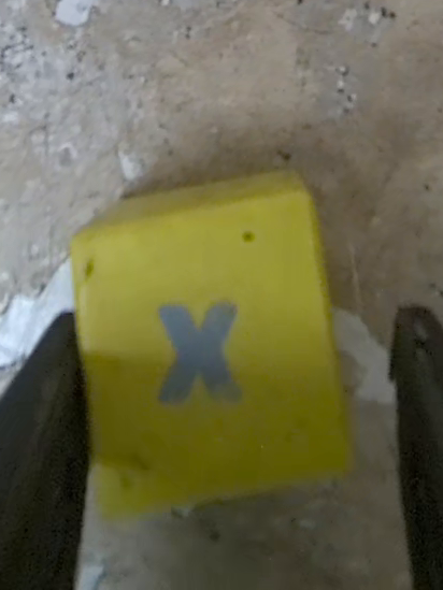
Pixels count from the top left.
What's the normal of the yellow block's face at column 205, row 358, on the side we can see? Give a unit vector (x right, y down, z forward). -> (0.00, 0.30, -0.95)
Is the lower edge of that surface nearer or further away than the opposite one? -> further away
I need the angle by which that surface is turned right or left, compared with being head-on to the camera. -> 1 degree left
